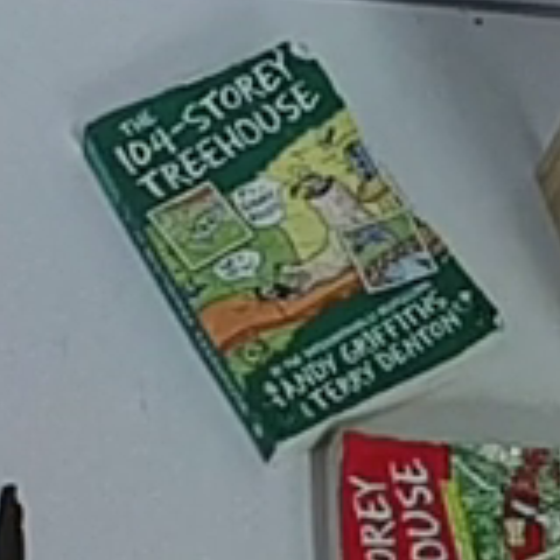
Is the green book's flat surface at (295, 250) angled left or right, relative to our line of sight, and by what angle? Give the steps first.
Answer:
Normal (right, down, forward): [0.12, -0.50, -0.86]
Result: right by 9 deg
